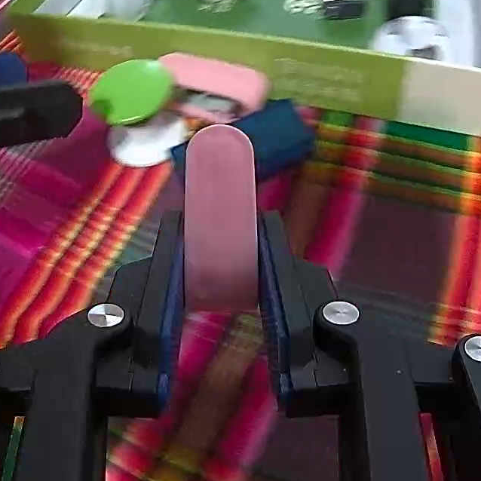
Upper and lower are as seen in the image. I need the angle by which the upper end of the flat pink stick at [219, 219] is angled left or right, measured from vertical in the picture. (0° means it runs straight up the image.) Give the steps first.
Ends: upper [215, 124]; lower [223, 313]
Result: 2 degrees left
